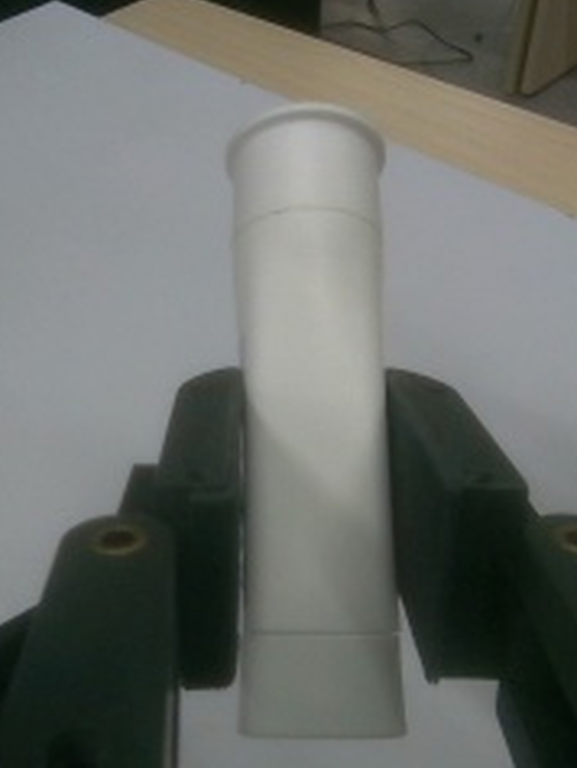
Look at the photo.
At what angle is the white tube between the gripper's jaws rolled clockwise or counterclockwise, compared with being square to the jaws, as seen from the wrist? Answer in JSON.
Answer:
{"direction": "none", "degrees": 0}
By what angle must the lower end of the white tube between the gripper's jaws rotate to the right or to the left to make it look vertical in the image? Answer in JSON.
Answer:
{"turn": "left", "degrees": 2}
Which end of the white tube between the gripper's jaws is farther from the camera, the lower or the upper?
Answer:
the upper end
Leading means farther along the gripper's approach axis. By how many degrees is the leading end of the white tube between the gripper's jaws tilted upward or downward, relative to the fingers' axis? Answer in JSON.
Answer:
{"direction": "up", "degrees": 53}
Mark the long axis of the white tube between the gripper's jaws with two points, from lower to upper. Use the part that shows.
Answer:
(x=323, y=737) and (x=302, y=105)
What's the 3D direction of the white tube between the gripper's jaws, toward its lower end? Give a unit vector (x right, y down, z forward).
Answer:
(0.02, 0.95, -0.32)
